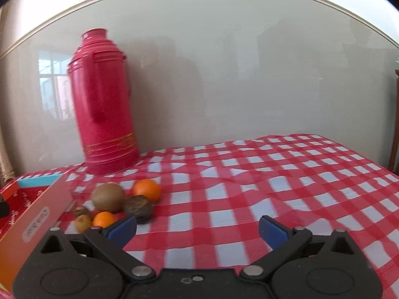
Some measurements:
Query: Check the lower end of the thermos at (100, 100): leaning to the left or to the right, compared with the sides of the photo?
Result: Right
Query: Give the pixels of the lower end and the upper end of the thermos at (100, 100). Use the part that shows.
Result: (116, 172) and (94, 28)
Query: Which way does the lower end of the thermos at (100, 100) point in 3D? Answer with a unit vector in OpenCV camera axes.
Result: [0.07, 0.94, 0.35]
